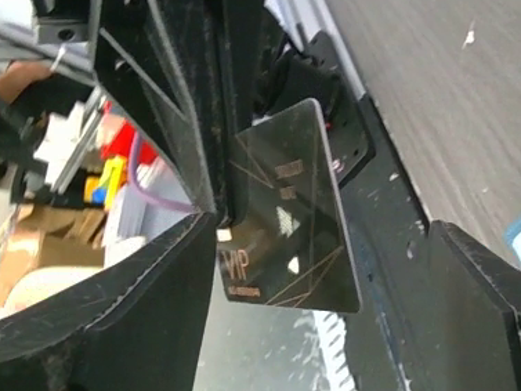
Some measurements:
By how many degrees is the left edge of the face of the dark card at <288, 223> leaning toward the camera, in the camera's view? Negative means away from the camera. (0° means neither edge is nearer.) -46
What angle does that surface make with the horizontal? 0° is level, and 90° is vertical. 25°
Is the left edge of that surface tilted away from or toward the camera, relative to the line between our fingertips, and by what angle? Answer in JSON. {"direction": "away", "degrees": 42}
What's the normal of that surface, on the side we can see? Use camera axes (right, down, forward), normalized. [-0.75, 0.07, -0.66]
